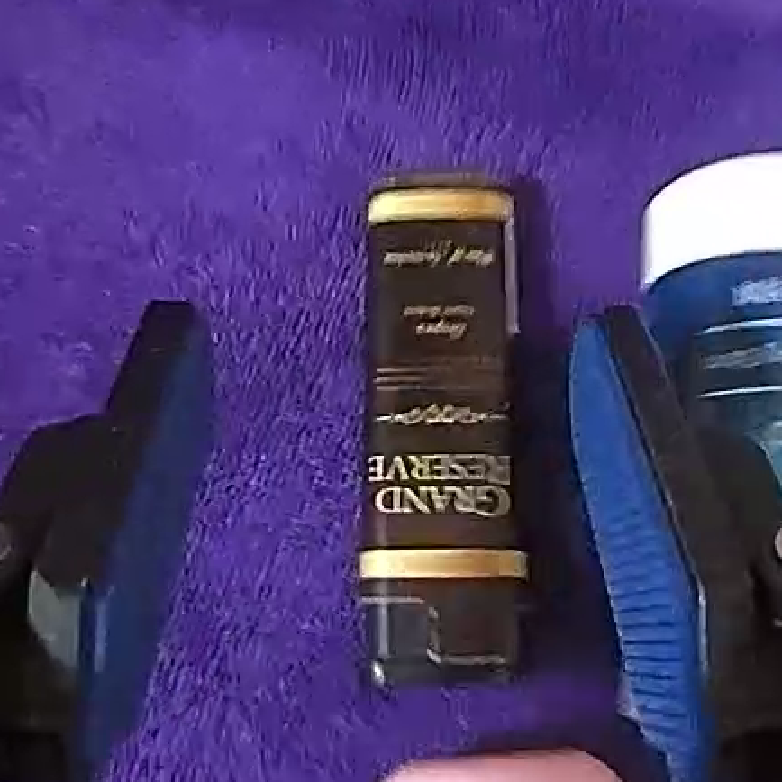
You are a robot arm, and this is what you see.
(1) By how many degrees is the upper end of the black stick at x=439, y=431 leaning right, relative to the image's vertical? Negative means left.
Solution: -1
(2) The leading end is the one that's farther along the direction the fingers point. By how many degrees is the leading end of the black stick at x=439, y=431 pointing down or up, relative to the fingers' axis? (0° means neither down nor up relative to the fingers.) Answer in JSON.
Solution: {"direction": "up", "degrees": 42}
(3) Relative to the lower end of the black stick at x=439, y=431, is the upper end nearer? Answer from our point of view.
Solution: No
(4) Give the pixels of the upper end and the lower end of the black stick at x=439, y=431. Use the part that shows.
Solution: x=436, y=171 and x=442, y=688
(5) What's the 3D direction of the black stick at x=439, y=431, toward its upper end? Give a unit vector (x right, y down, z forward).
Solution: [0.00, -0.96, 0.27]
